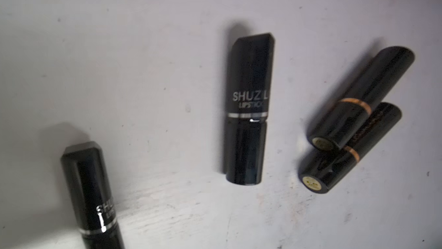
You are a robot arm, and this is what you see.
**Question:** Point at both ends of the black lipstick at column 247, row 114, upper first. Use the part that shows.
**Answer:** column 252, row 35 and column 242, row 184

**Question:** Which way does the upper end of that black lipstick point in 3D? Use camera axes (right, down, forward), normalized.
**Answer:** [0.00, -0.99, -0.15]

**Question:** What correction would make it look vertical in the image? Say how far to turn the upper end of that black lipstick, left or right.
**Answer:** Turn it left by 4 deg.

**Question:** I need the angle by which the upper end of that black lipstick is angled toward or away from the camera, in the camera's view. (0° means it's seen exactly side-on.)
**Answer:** Toward by 7 deg.

